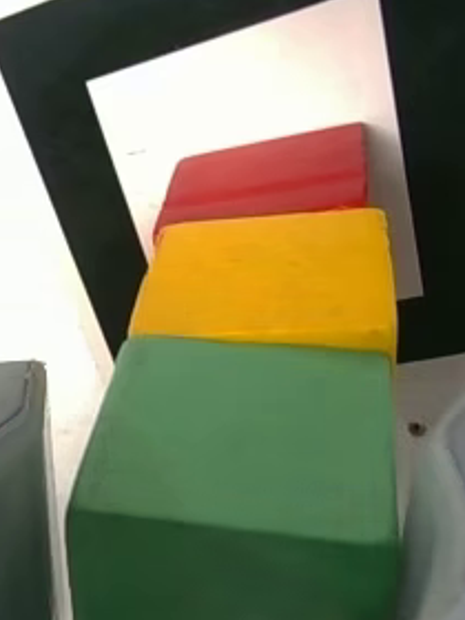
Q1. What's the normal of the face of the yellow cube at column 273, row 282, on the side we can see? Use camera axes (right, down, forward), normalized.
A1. [-0.08, -0.85, -0.53]

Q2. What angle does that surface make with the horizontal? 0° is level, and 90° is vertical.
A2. 88°

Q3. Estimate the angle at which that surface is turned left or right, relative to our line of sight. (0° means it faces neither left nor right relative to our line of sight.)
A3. Left by 6°

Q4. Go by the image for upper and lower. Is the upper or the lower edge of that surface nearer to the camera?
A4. Lower

